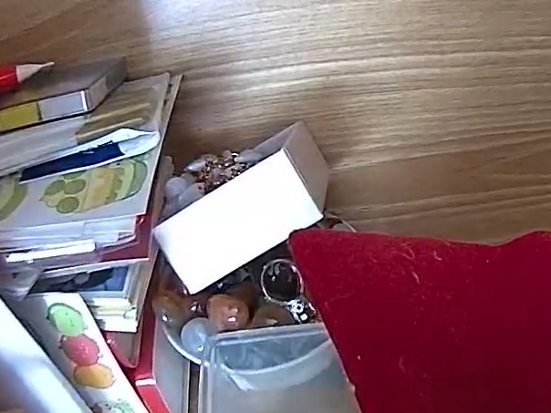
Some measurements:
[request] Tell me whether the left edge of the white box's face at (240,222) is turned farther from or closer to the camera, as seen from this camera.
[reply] farther
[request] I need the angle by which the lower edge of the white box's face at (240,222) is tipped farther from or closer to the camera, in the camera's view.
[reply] farther by 24 deg
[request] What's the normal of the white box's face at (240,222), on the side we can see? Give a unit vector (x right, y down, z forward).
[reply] x=-0.10, y=0.37, z=-0.92
